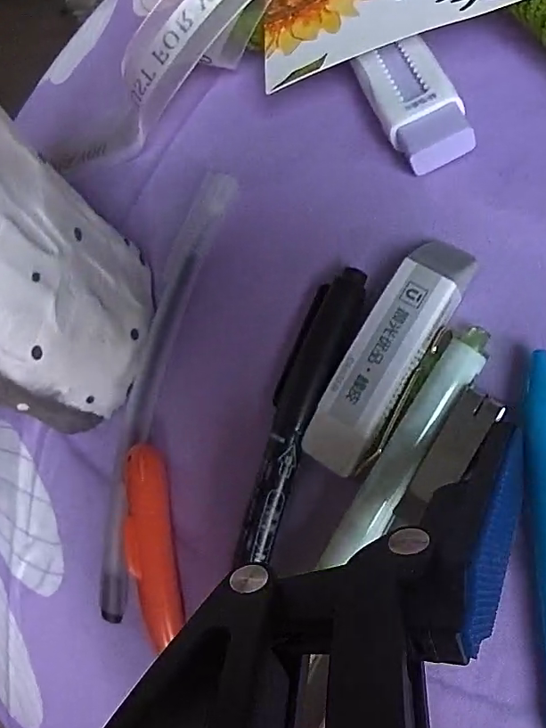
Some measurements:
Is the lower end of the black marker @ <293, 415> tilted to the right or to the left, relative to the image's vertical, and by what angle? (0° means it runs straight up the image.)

19 degrees to the left

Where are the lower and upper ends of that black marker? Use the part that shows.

<249, 568> and <352, 266>

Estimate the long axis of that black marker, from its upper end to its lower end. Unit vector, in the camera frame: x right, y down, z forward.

(-0.39, 0.92, -0.04)

